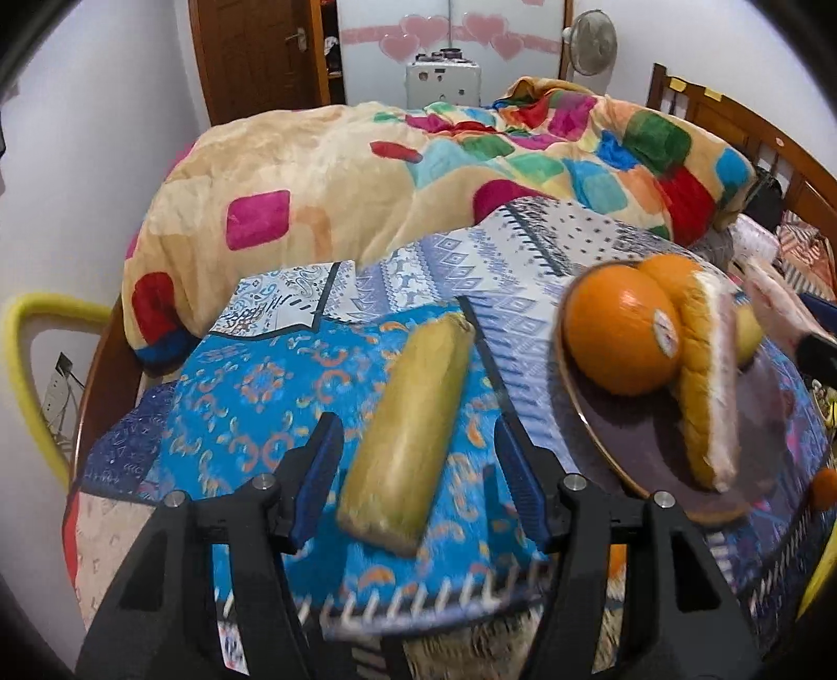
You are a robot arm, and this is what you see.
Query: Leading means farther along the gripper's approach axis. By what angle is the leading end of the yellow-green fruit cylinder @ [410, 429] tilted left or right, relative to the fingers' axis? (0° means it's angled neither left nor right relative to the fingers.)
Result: right by 20°
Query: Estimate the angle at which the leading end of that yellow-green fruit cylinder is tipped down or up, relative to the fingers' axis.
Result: up by 34°
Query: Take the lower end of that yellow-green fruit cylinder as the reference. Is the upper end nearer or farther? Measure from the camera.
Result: farther
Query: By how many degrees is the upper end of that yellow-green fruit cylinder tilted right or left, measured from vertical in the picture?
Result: right by 20°
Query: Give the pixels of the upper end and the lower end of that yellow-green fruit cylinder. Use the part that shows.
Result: [451, 311] and [367, 545]
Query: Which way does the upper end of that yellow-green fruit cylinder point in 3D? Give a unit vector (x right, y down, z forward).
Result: x=0.29, y=-0.73, z=0.62
